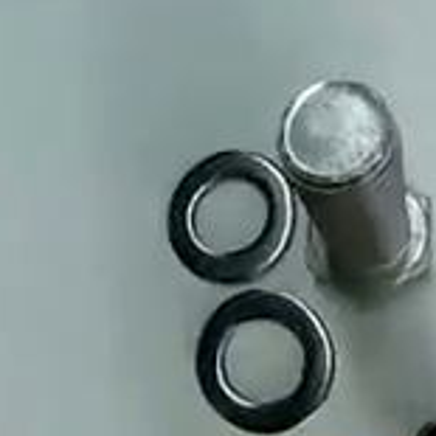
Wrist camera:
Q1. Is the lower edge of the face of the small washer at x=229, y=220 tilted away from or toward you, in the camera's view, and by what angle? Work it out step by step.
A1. Normal (right, down, forward): (-0.34, -0.31, -0.89)
Result: 19° toward

